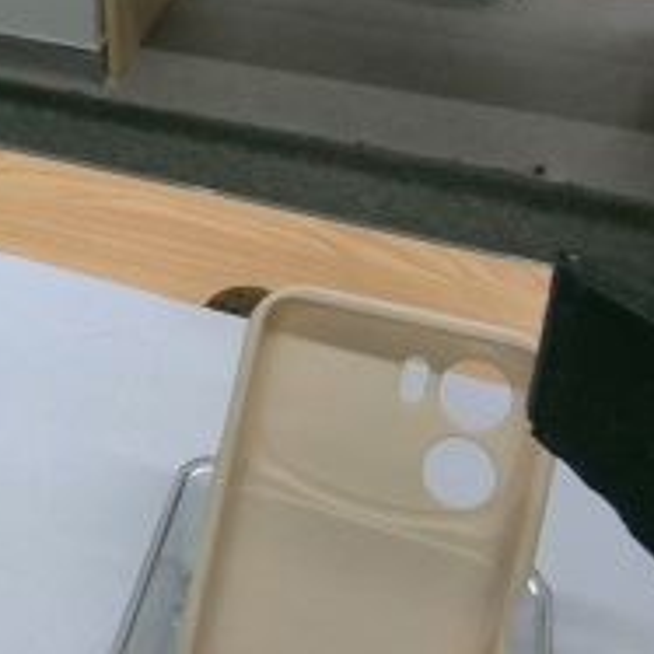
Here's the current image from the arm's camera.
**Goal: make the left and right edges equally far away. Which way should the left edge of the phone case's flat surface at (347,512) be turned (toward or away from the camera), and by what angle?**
Turn it 3° away from the camera

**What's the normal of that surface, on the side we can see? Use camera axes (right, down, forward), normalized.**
x=0.04, y=-0.04, z=-1.00

